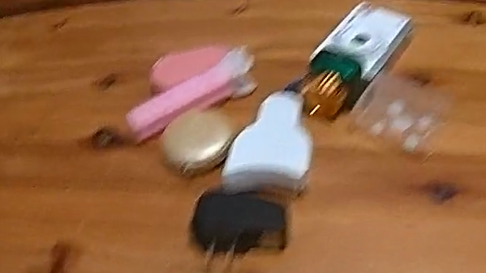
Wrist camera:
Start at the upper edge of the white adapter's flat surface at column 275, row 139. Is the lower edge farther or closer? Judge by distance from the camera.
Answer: Closer.
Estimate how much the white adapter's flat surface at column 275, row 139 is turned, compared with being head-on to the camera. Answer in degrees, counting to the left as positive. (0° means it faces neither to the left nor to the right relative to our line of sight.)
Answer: 6
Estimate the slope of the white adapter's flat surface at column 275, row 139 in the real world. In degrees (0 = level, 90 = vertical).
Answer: 7 deg.
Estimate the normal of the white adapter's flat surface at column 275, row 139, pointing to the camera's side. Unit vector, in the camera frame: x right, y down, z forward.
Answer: x=-0.12, y=-0.75, z=-0.65
